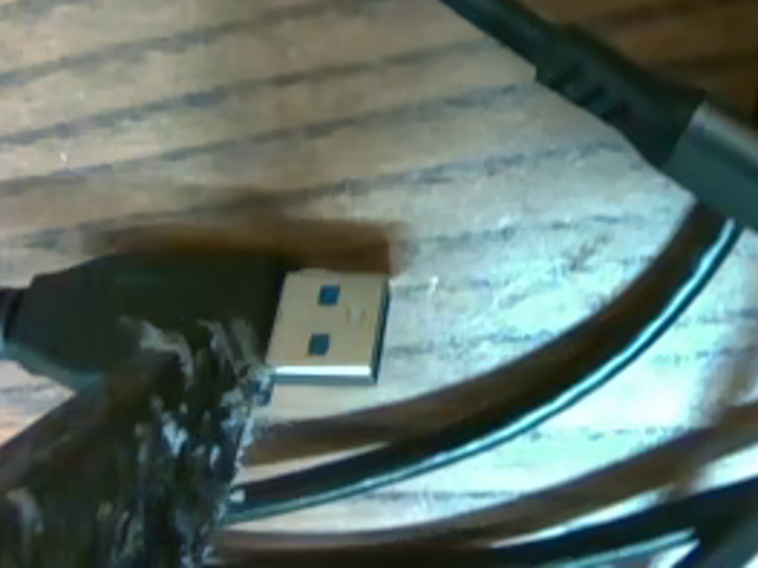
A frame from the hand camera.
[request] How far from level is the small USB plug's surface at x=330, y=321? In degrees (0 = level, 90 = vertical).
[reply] 54°.
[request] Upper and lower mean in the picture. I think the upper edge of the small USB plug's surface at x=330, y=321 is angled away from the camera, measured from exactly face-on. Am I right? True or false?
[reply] True.
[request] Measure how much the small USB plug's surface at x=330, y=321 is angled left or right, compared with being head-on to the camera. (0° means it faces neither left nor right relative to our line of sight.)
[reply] Left by 15°.
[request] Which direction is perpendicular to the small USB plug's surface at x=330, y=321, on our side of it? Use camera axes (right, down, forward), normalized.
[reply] x=-0.19, y=-0.40, z=-0.89
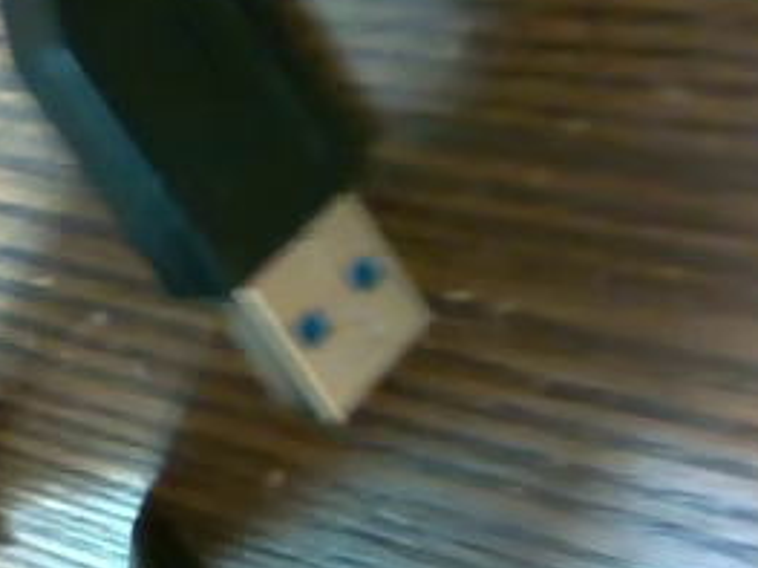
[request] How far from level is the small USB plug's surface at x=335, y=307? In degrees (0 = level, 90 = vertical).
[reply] 41°.
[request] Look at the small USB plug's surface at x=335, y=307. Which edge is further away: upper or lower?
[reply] The lower edge.
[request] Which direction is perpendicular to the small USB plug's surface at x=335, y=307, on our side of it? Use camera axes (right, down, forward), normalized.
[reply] x=0.52, y=0.23, z=-0.82
